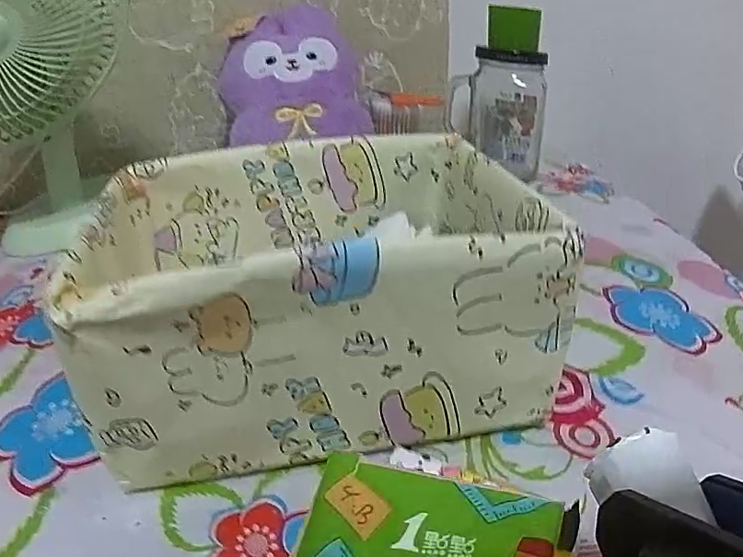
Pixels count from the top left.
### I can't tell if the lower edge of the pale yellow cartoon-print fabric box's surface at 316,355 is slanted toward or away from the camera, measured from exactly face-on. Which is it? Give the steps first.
Normal (right, down, forward): x=0.24, y=0.46, z=-0.86
Result: Away from the camera.

